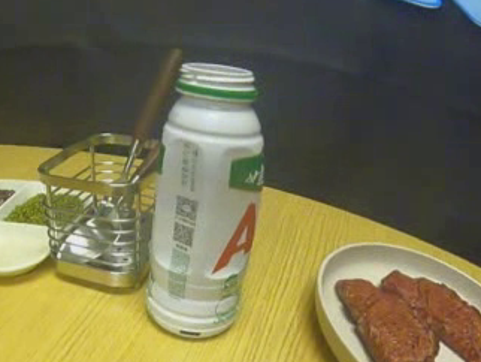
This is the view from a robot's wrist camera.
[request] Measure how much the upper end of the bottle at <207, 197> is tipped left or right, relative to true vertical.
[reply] 3 degrees right
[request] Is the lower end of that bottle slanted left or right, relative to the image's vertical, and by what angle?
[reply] 8 degrees left
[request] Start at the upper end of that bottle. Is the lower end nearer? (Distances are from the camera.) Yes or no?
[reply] no
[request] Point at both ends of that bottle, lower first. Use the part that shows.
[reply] <183, 336> and <221, 65>
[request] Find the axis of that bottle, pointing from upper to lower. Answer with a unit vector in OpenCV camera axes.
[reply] (-0.17, 0.95, 0.26)
